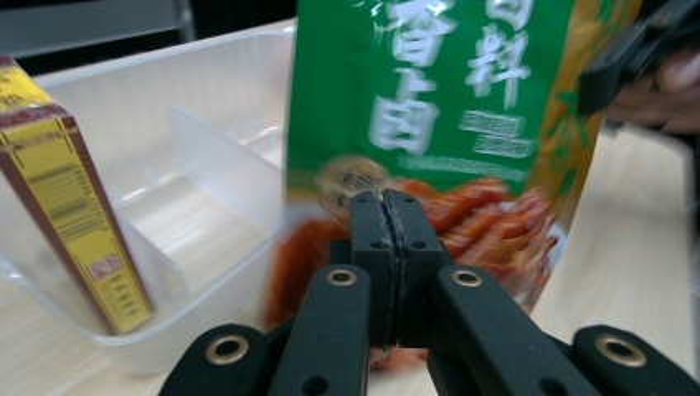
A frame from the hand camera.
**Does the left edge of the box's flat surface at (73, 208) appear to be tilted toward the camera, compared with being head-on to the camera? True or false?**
true

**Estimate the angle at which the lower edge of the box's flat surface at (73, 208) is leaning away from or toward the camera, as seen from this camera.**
33° away from the camera

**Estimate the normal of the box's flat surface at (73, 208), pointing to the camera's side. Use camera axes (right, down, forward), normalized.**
[0.76, 0.49, -0.43]

